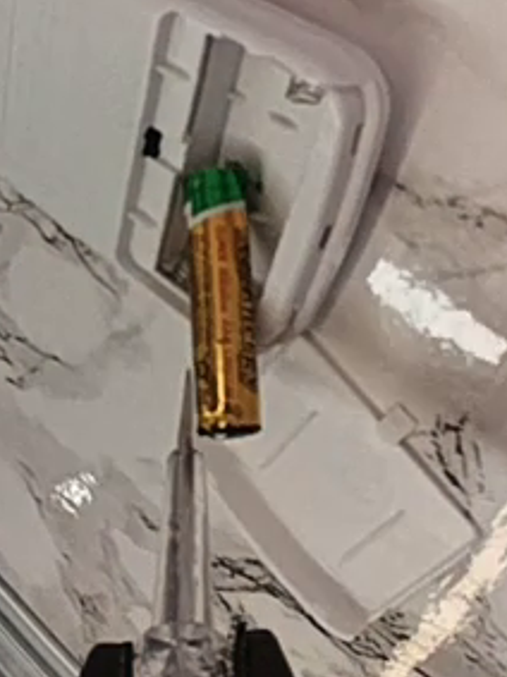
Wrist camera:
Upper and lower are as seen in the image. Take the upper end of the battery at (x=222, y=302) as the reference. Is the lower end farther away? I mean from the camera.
no
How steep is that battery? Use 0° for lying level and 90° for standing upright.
20°
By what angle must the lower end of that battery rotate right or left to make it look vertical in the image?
turn it 4° left
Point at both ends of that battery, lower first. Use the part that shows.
(x=232, y=436) and (x=211, y=167)
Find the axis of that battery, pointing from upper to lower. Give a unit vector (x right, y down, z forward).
x=0.08, y=0.98, z=-0.20
